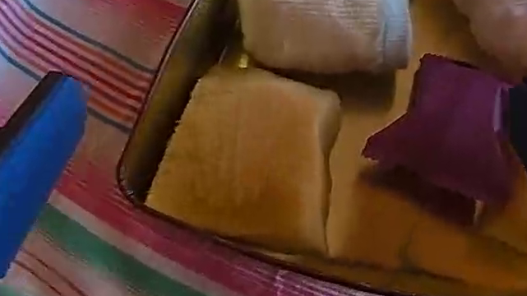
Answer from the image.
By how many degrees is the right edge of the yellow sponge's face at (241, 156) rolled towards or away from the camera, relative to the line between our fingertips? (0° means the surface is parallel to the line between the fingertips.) 4° towards the camera.
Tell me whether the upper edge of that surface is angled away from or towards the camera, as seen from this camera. Away from the camera.
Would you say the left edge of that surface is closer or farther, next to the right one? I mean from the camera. Farther.
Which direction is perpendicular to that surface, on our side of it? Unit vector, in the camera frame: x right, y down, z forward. x=-0.09, y=-0.46, z=-0.88
